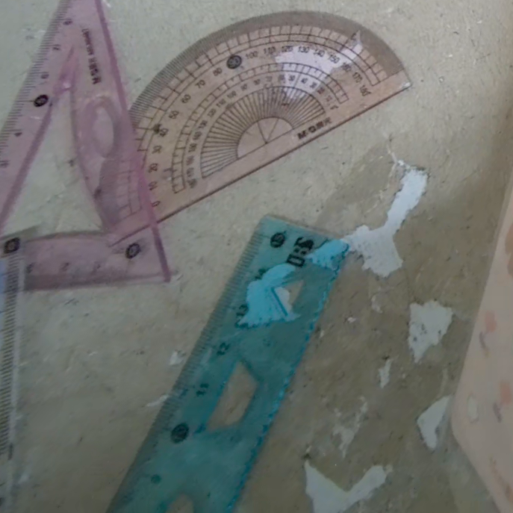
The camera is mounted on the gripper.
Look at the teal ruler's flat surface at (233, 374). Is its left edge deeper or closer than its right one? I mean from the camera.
Deeper.

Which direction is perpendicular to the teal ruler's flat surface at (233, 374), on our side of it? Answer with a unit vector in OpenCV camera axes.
(-0.48, -0.14, -0.87)

